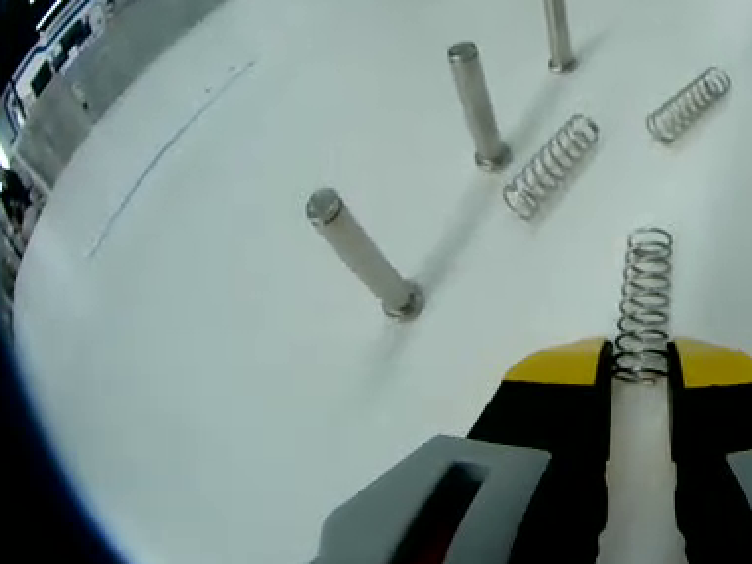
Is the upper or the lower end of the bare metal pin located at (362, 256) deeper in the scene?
the lower end
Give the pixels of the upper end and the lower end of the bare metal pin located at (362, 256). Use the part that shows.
(313, 193) and (416, 315)
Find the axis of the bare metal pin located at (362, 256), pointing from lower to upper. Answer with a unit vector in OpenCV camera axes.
x=-0.46, y=-0.47, z=-0.75
